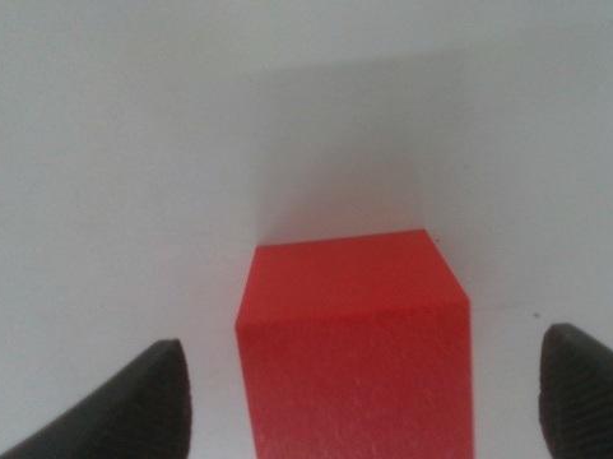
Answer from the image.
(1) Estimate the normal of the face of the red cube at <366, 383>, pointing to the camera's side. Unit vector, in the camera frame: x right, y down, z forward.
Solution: [0.02, 0.22, -0.97]
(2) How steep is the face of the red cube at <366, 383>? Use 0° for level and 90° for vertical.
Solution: 3 degrees
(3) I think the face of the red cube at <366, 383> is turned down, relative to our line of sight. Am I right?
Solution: yep
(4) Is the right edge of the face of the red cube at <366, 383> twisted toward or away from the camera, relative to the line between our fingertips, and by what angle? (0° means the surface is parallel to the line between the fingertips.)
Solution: away from the camera by 5 degrees
